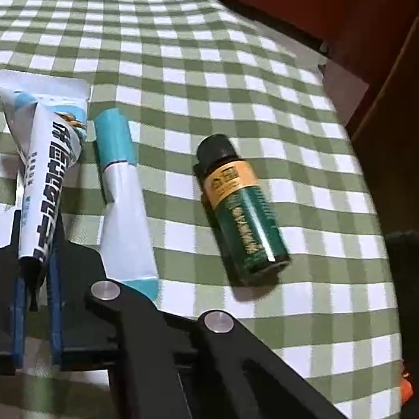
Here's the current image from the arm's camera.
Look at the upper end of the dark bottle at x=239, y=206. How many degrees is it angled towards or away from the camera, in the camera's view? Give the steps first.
Ends: upper x=206, y=138; lower x=267, y=276
Axis, lower to upper (right, down, forward): [-0.35, -0.82, 0.45]
Result: 26° away from the camera

